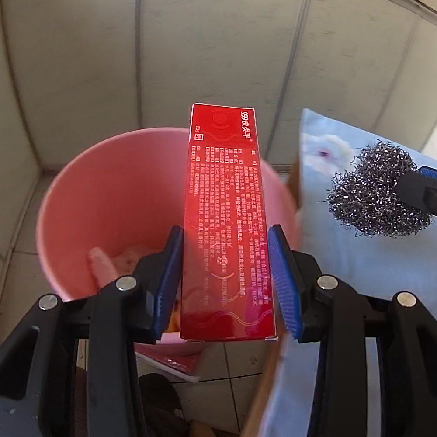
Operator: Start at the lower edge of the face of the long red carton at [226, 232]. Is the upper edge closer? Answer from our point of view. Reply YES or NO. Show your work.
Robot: Normal (right, down, forward): (0.11, -0.42, -0.90)
Result: NO
